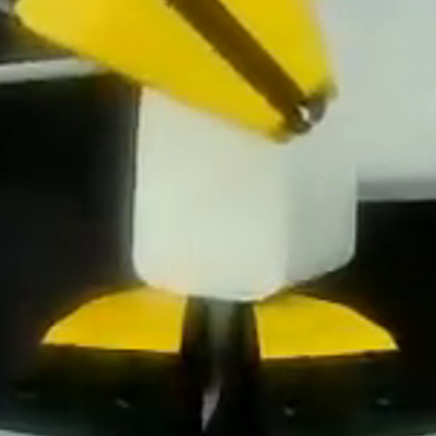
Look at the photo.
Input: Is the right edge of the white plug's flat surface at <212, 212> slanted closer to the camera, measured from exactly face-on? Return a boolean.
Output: True
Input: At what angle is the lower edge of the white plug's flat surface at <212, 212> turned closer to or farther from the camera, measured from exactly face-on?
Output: Closer by 5 degrees
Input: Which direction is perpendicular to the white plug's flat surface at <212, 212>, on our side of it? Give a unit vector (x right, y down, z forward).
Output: x=-0.31, y=-0.07, z=-0.95
